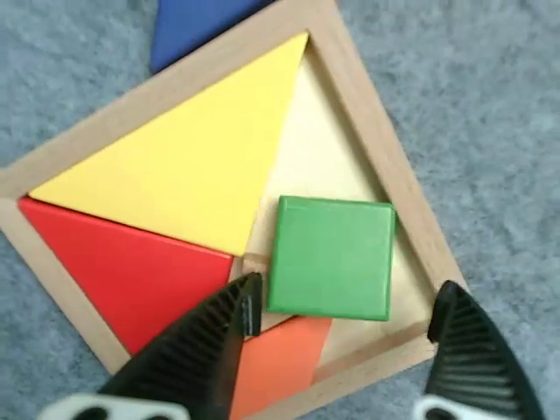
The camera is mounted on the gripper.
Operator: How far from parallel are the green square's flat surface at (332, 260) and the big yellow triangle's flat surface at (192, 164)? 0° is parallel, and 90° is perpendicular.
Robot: 7°
